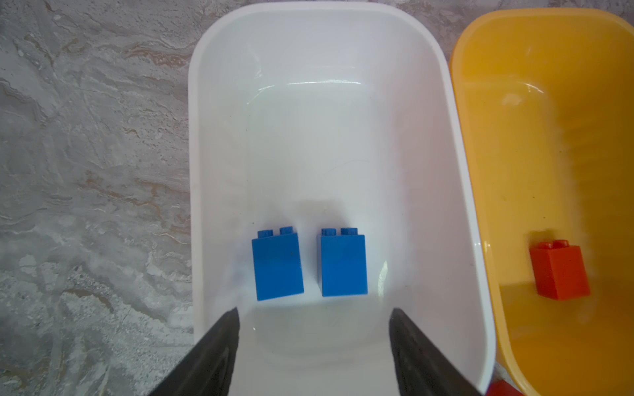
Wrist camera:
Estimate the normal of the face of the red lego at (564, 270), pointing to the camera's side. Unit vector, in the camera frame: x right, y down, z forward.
x=0.07, y=-0.12, z=-0.99

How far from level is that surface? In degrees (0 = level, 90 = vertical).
1 degree

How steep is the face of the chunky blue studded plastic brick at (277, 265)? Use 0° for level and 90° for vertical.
1 degree

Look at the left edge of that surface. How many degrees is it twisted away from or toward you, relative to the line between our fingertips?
3 degrees toward

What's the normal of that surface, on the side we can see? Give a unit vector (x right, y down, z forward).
x=0.08, y=-0.13, z=-0.99

